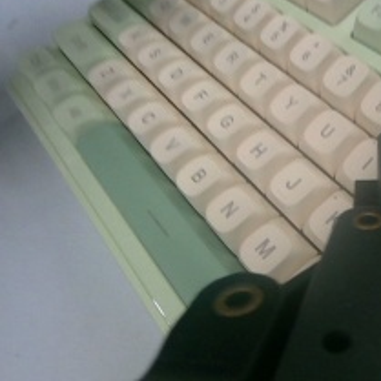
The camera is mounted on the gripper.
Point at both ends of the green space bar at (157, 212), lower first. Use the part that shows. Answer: (218, 290) and (90, 127)
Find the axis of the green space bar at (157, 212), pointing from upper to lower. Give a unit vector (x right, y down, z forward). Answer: x=0.46, y=0.58, z=-0.67
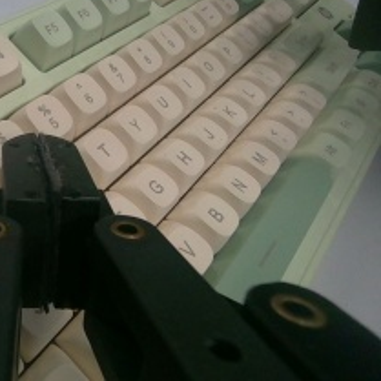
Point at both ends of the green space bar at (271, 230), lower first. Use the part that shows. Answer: (224, 295) and (322, 159)
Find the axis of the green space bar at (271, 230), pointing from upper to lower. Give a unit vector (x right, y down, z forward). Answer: x=-0.45, y=0.50, z=-0.74
